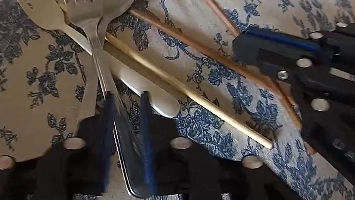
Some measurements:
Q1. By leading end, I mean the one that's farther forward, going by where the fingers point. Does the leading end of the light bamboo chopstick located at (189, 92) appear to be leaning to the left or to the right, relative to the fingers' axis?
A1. to the left

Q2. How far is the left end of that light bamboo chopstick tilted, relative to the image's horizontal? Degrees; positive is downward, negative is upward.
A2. -34

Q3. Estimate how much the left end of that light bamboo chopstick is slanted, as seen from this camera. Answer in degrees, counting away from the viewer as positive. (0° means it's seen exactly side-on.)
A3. -6

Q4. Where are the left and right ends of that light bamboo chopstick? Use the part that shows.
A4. (105, 35) and (271, 147)

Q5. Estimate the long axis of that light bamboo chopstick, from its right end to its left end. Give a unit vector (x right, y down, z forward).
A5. (-0.82, -0.56, -0.06)

